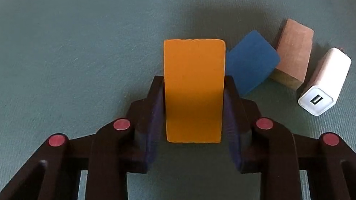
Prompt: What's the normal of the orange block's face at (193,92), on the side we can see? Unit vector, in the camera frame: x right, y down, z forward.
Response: [-0.10, 0.42, -0.90]

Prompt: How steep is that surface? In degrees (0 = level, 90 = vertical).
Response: 49°

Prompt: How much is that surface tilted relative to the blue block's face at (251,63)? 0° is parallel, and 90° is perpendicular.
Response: 33°

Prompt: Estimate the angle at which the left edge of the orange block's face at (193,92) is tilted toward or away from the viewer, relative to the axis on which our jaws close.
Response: away by 2°

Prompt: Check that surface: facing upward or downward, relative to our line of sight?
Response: down

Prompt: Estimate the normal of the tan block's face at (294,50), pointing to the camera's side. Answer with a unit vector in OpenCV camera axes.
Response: [0.03, -0.40, -0.92]

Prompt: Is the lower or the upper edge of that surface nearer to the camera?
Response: lower

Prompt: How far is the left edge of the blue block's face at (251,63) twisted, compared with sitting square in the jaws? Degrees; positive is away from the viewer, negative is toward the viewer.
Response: 29

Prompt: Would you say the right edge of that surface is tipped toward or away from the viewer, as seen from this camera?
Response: toward

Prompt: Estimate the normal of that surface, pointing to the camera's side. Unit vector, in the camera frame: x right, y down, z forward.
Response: [-0.54, 0.06, -0.84]

